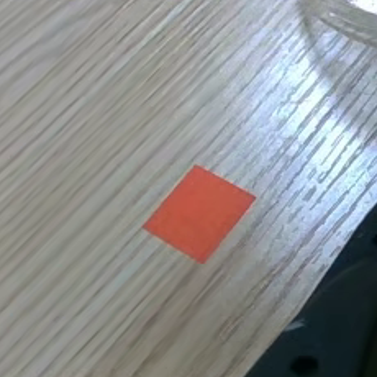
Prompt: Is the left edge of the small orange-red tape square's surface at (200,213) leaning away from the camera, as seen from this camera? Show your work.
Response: Normal (right, down, forward): x=-0.39, y=-0.41, z=-0.82
Result: yes

